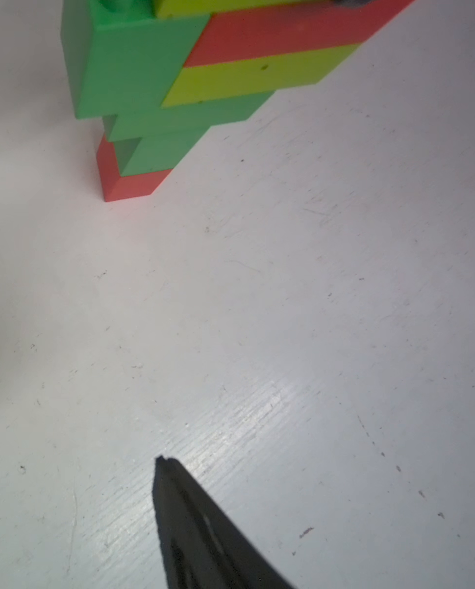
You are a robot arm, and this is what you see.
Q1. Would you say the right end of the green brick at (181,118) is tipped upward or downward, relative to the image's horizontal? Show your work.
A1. Ends: right (272,102); left (104,132)
Result: upward

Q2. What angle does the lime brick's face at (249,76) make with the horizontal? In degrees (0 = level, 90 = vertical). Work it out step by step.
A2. Normal (right, down, forward): (0.13, 0.99, -0.02)
Up: (0.52, -0.14, -0.84)
Result: 87°

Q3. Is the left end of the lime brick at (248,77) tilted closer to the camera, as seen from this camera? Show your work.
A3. Ends: left (162,91); right (356,58)
Axis, right to left (right, down, forward): (-0.91, 0.11, -0.39)
Result: yes

